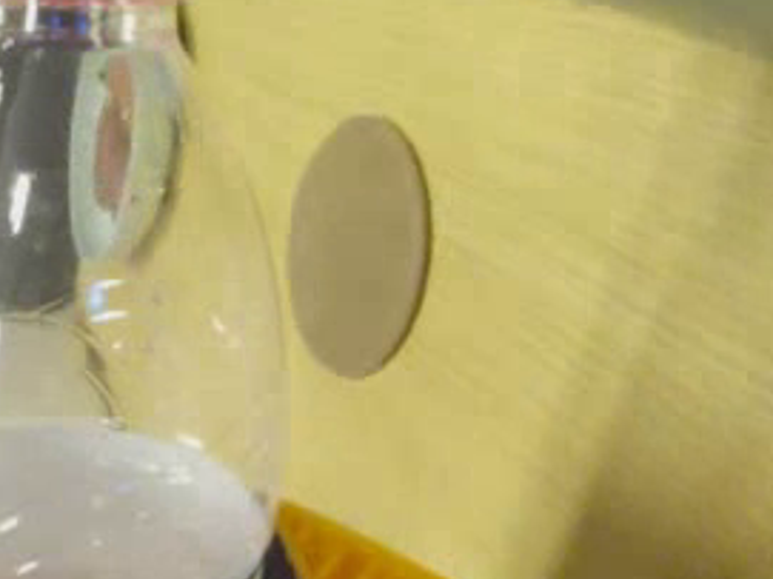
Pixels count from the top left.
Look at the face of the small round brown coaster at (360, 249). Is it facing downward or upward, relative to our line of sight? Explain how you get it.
Normal (right, down, forward): (-0.88, -0.08, -0.46)
Result: up
